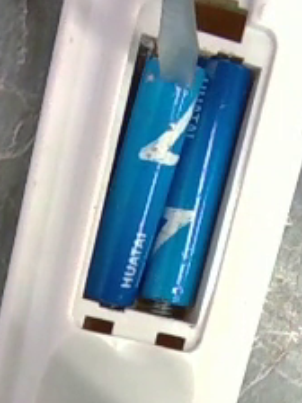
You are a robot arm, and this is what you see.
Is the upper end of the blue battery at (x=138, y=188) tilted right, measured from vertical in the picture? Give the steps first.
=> Ends: upper (x=176, y=60); lower (x=105, y=305)
Result: yep
